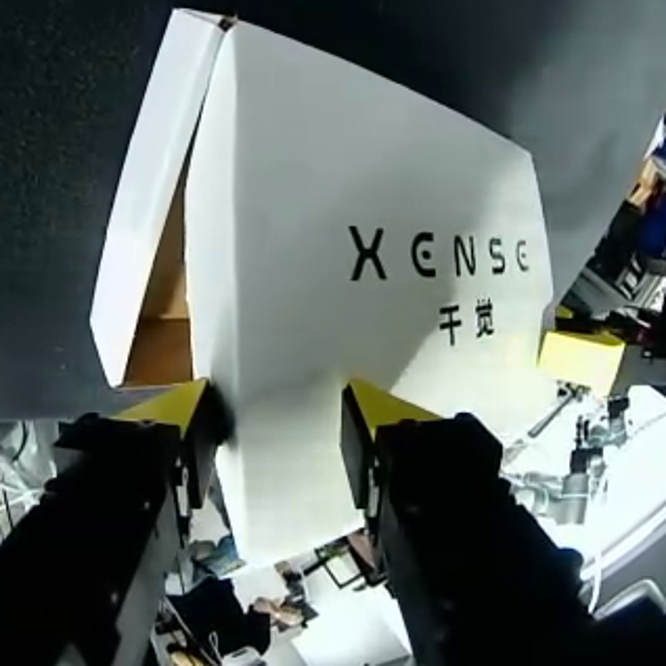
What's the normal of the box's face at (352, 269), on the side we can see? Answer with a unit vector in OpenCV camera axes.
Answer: x=0.67, y=0.15, z=-0.73
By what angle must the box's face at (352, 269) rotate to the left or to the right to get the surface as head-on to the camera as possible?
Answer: Turn it 45 degrees to the left.
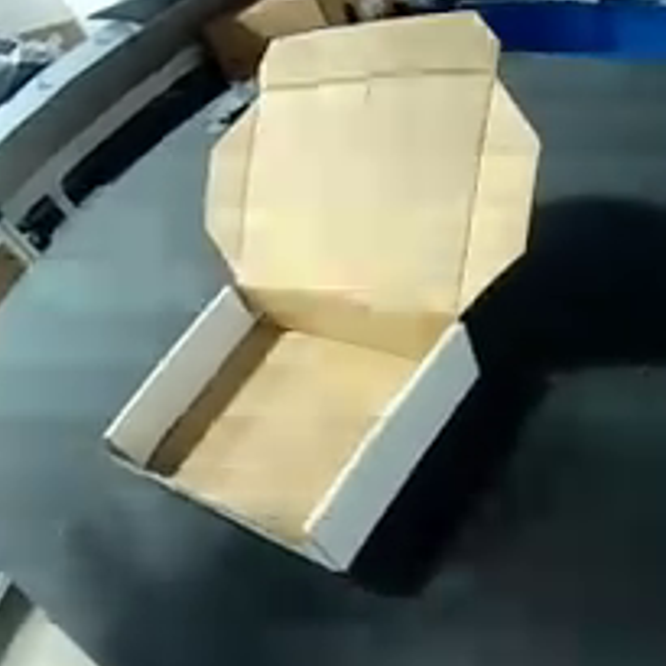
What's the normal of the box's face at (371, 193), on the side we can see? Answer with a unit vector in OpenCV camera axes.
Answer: x=-0.67, y=0.05, z=-0.74
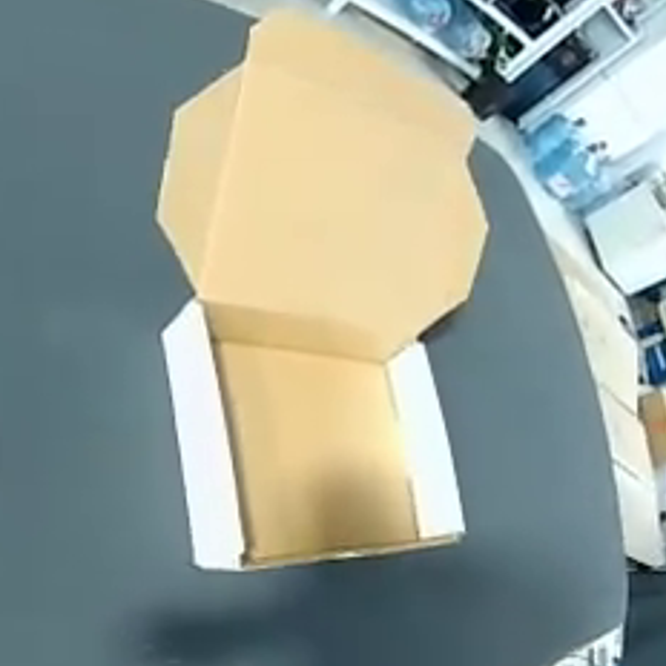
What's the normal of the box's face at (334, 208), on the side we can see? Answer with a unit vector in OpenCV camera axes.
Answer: x=0.62, y=0.37, z=-0.69
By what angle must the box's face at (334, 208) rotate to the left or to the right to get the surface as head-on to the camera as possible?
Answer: Turn it 41 degrees to the left.
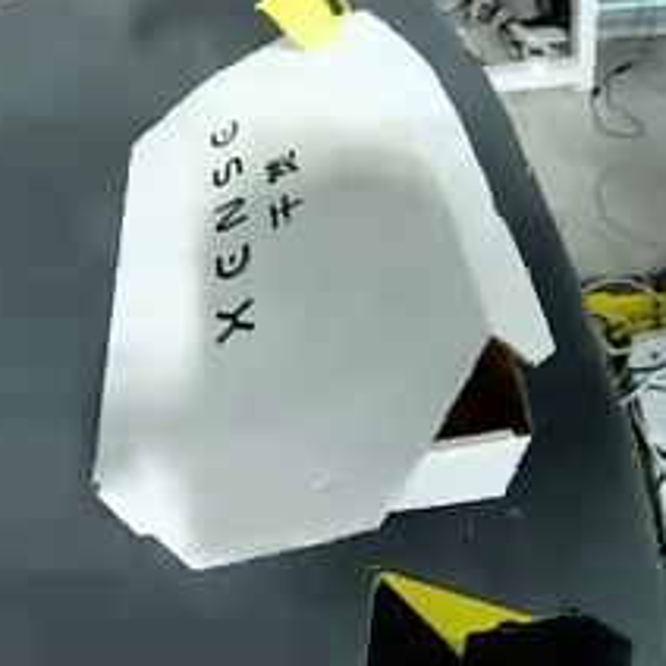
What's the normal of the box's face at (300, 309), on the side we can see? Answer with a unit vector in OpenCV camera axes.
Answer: x=-0.45, y=-0.47, z=-0.75
